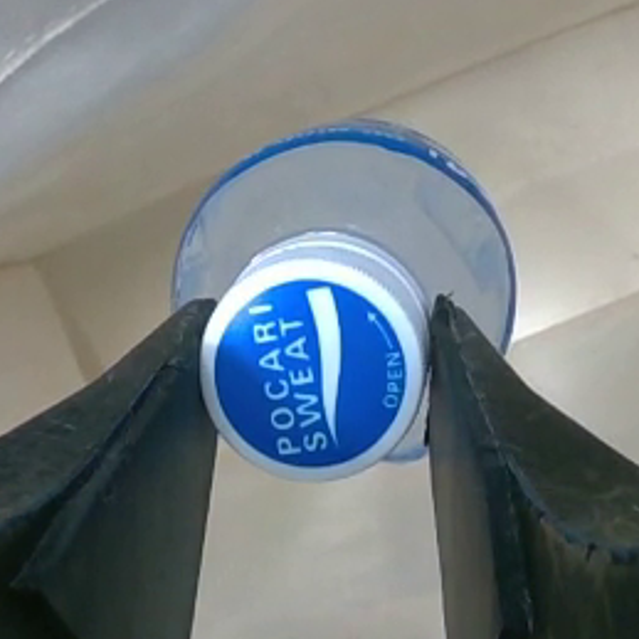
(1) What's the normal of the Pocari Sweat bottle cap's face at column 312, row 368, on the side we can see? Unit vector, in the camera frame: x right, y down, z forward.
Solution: x=-0.06, y=0.23, z=-0.97
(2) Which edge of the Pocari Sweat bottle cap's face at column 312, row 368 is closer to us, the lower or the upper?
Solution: upper
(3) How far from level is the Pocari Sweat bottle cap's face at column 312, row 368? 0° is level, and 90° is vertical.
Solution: 7 deg
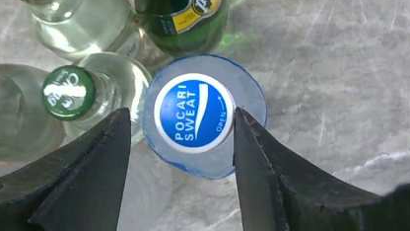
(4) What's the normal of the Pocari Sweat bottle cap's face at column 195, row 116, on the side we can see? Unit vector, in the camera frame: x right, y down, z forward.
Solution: x=-0.06, y=0.03, z=-1.00
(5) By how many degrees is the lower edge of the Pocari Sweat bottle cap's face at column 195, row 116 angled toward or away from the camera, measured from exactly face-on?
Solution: away by 2 deg
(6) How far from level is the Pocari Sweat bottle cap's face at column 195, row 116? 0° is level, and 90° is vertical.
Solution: 3 deg
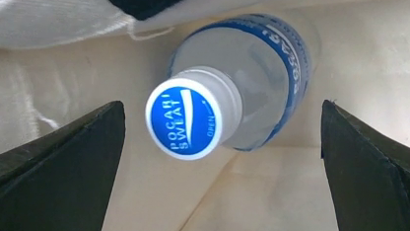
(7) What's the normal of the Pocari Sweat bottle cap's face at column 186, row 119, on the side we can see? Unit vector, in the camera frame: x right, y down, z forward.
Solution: x=-0.33, y=0.27, z=-0.90
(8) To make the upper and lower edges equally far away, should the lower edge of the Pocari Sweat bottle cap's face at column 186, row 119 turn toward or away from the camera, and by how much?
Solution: turn it toward the camera by 18 deg
